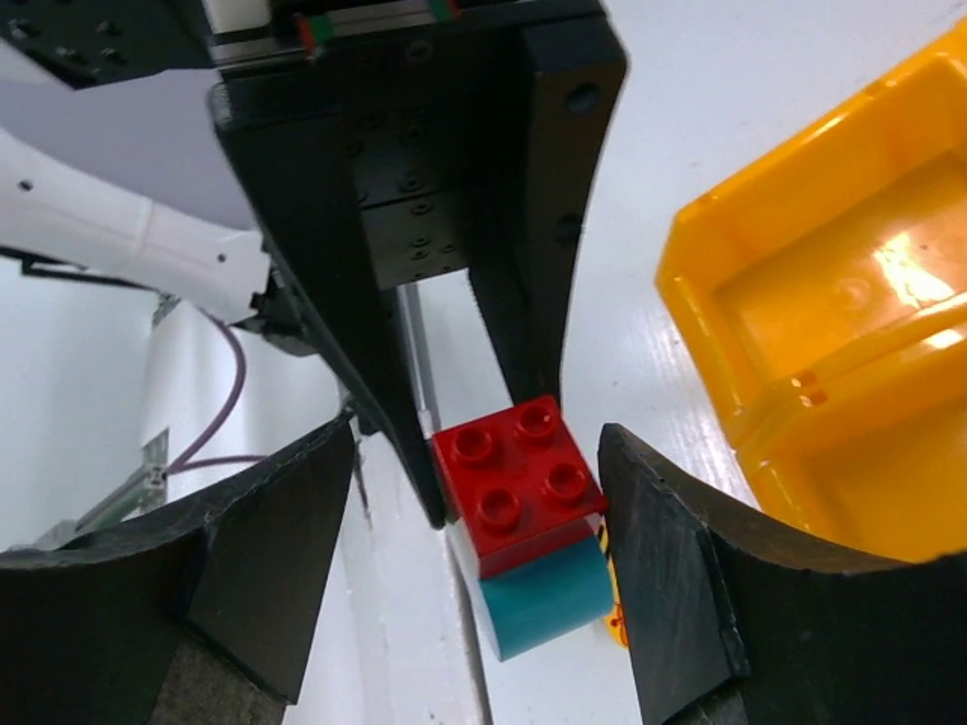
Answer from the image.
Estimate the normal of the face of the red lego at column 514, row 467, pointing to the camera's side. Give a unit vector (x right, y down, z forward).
x=0.00, y=-0.54, z=-0.84
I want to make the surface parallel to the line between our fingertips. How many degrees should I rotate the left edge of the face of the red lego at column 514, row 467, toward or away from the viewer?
turn it away from the viewer by 2°
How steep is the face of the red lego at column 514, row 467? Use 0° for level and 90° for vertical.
43°
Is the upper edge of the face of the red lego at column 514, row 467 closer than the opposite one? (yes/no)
no
